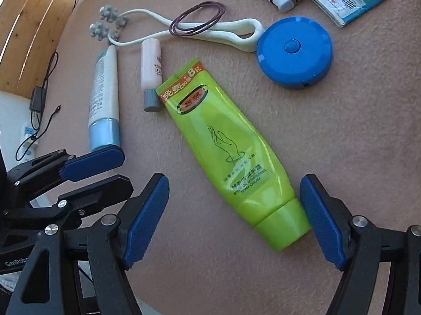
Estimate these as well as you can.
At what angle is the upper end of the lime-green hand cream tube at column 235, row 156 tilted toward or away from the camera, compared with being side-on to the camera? Away by 23 degrees
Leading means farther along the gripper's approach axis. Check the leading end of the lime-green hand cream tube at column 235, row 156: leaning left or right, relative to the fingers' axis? Left
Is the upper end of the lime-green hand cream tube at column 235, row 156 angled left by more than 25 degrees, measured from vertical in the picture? Yep
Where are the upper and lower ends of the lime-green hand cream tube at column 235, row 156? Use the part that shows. column 177, row 69 and column 296, row 240
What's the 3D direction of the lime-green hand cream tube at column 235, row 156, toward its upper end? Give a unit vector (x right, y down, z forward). (-0.49, -0.79, 0.36)
